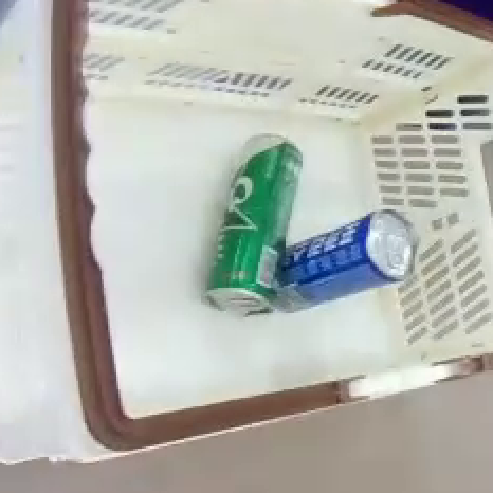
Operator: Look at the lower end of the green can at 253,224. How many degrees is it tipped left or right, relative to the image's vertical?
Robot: 13 degrees left
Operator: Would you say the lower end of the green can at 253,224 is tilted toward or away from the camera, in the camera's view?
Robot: toward
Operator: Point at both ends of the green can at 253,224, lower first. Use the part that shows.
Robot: 233,313 and 276,135
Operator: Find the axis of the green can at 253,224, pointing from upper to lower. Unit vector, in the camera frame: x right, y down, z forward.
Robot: x=-0.20, y=0.90, z=-0.39
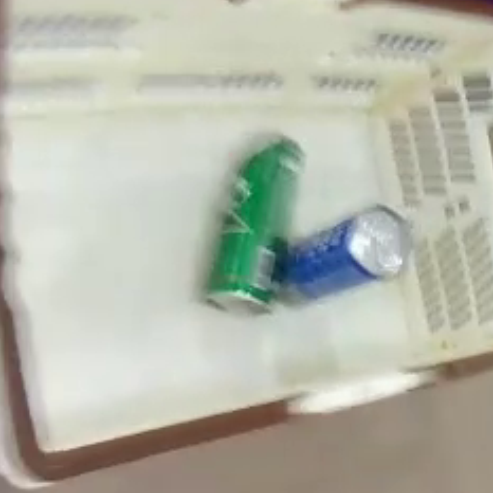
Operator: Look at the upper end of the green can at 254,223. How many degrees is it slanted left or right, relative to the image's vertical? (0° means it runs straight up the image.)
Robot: 15 degrees right
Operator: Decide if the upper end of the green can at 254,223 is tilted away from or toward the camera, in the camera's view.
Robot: away
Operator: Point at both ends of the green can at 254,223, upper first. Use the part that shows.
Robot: 279,137 and 232,311
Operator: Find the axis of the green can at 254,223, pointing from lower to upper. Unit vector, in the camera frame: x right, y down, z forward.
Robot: x=0.24, y=-0.92, z=0.31
